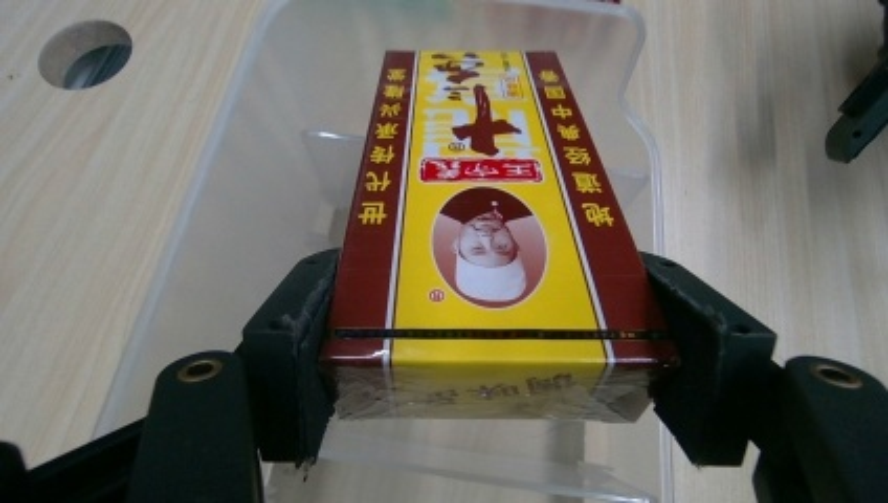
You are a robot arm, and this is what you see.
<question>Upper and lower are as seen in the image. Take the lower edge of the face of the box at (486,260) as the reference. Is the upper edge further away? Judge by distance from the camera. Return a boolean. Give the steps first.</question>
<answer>Normal (right, down, forward): x=0.01, y=-0.63, z=-0.77
Result: True</answer>
